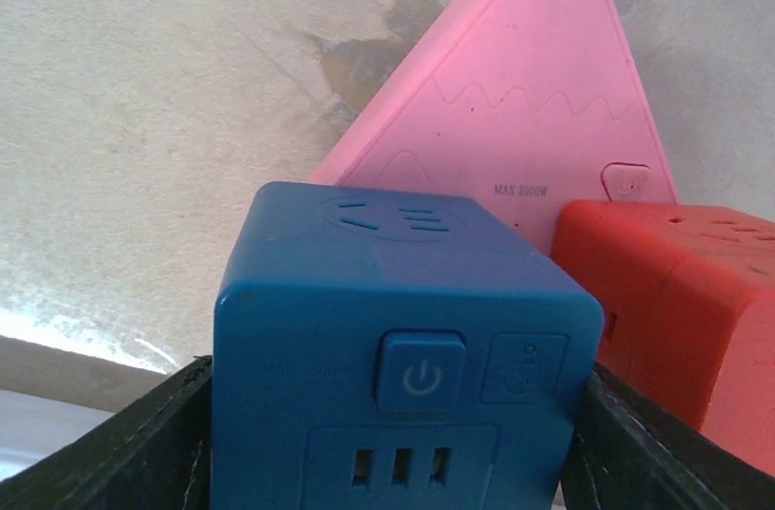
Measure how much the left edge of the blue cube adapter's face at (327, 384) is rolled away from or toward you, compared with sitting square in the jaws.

10° toward me

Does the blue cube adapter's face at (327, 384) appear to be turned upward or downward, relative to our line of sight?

downward

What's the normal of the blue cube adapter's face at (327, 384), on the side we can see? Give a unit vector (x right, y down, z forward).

x=0.16, y=0.30, z=-0.94

